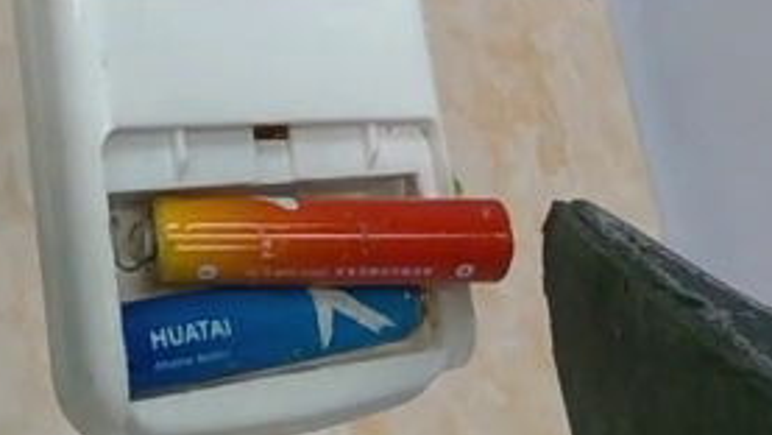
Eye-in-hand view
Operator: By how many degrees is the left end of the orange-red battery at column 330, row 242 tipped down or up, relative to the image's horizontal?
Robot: 0°
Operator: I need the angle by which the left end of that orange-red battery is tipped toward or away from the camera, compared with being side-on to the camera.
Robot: 25° toward the camera
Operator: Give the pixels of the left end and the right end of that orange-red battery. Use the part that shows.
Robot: column 153, row 242 and column 511, row 242
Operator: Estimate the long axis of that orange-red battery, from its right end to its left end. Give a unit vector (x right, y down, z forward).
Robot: [-0.89, 0.00, -0.45]
